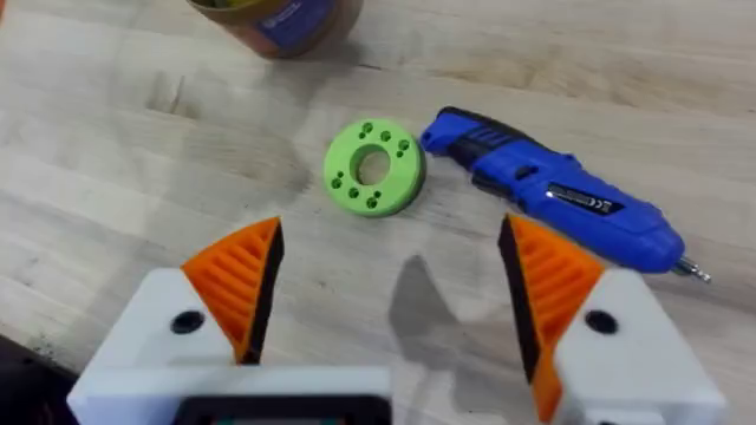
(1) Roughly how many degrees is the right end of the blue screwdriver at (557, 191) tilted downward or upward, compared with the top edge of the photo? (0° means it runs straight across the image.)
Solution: downward by 31 degrees
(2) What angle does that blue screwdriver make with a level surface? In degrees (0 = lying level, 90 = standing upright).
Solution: 2 degrees
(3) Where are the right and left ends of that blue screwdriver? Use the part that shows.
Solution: (708, 283) and (433, 116)
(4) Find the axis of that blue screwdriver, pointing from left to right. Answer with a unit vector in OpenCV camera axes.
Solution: (0.75, 0.56, -0.36)
